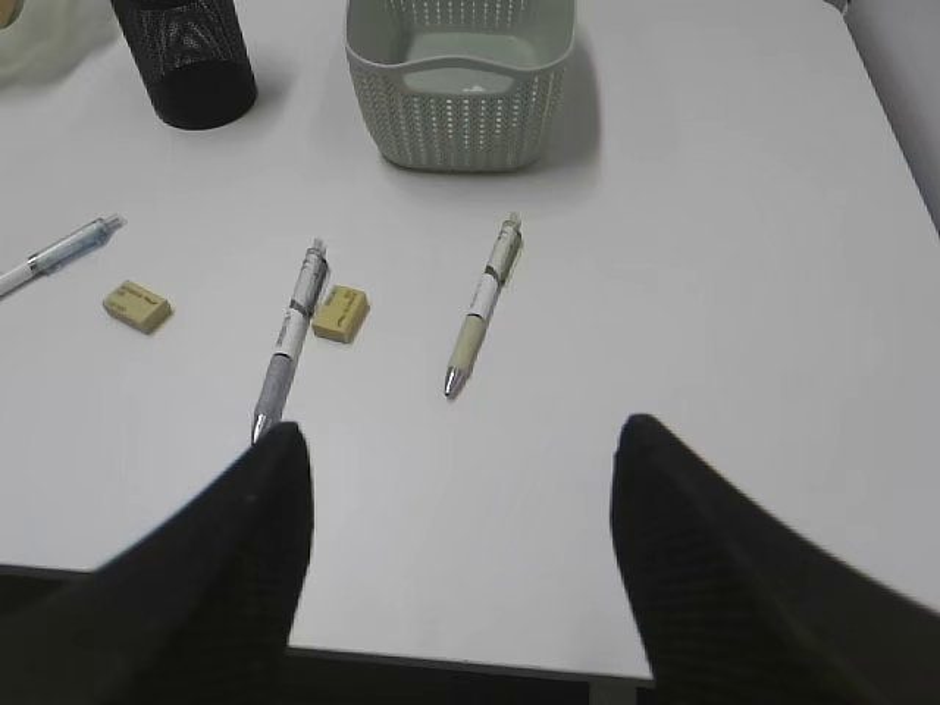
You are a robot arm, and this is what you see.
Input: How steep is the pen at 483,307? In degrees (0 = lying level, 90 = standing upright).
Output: 0 degrees
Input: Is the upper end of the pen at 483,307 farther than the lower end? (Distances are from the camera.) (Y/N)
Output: Y
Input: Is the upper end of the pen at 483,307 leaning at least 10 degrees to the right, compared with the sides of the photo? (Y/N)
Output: Y
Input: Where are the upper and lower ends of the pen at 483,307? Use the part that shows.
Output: 519,215 and 447,398
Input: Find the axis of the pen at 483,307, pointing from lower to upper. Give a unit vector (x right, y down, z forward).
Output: [0.31, -0.78, 0.54]
